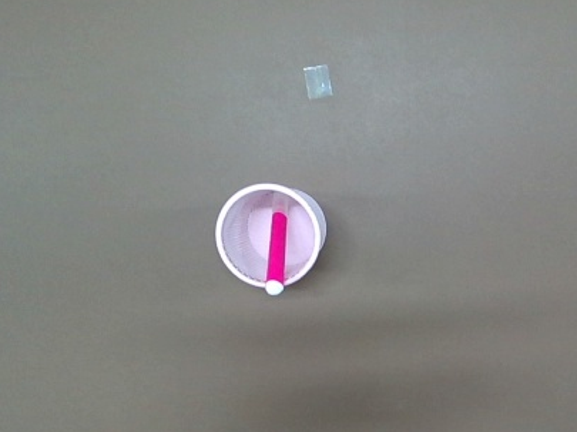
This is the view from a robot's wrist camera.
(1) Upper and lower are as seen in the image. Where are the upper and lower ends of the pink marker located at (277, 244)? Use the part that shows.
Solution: (281, 193) and (274, 294)
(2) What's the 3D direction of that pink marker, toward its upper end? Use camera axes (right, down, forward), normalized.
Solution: x=0.03, y=-0.62, z=0.78
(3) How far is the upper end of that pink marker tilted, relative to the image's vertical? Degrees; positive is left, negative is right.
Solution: -3
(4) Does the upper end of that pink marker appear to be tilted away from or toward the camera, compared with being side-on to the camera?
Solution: away from the camera
